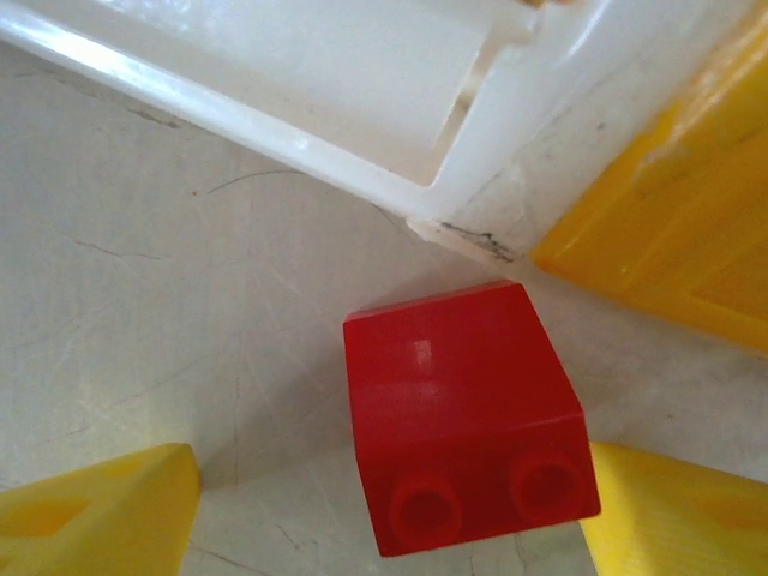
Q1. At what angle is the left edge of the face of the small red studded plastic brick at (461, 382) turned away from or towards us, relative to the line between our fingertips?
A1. 10° away

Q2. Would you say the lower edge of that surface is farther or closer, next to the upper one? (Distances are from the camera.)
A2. closer

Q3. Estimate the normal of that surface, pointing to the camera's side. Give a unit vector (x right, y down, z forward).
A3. (-0.18, -0.75, -0.64)

